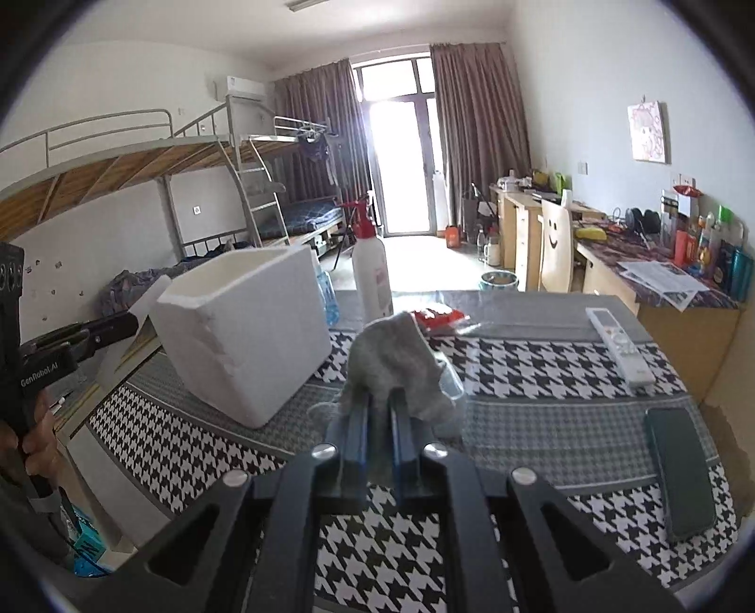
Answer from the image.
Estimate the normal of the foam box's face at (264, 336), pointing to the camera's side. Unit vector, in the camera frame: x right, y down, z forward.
x=0.90, y=0.09, z=-0.43

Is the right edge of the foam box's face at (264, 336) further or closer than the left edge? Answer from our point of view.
further

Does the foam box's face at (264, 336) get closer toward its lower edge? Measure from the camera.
no

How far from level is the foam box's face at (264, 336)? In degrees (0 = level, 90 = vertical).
90°

